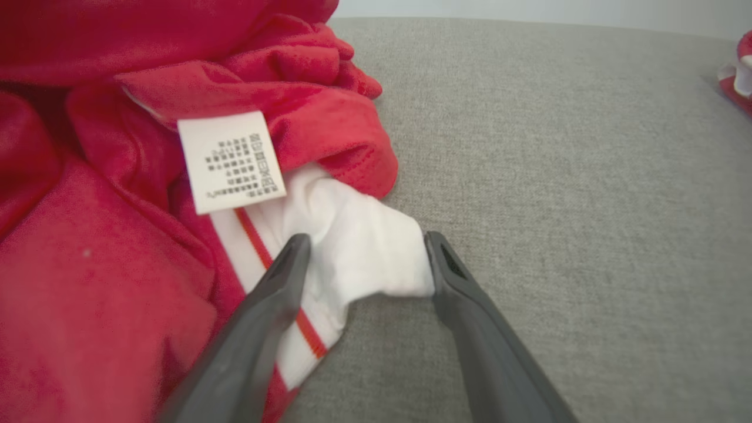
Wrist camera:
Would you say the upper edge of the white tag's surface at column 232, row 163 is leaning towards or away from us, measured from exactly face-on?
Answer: Away from us
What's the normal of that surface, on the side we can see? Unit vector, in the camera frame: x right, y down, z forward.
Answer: x=0.22, y=-0.38, z=-0.90
